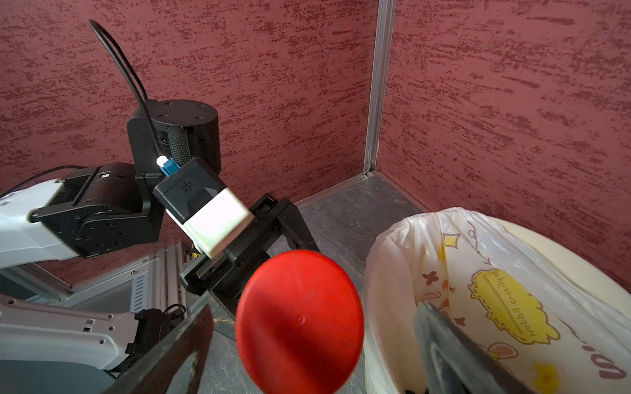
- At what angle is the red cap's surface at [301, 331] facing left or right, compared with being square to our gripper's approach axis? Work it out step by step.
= Normal (right, down, forward): [0.09, -0.28, -0.96]
Fingers: [-0.01, -0.46, 0.89]
Result: 6 degrees right
